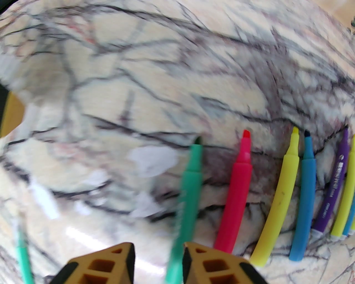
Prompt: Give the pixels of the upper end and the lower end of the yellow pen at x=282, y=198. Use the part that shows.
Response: x=295, y=127 and x=255, y=265

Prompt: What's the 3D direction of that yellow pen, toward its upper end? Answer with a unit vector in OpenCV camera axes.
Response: x=0.29, y=-0.94, z=0.17

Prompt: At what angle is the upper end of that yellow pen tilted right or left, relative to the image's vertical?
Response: right by 16°

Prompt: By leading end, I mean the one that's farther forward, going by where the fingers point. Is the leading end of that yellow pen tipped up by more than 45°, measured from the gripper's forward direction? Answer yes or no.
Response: yes

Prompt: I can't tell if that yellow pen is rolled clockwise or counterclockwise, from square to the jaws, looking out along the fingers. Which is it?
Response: clockwise

